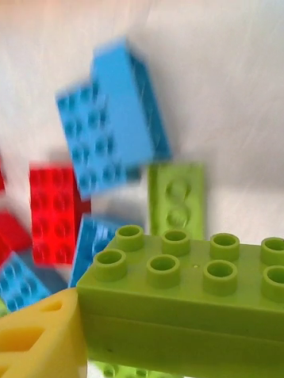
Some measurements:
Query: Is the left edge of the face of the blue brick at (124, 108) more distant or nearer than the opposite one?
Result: More distant.
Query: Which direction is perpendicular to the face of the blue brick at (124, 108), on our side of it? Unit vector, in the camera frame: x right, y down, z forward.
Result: [-0.35, 0.05, -0.94]
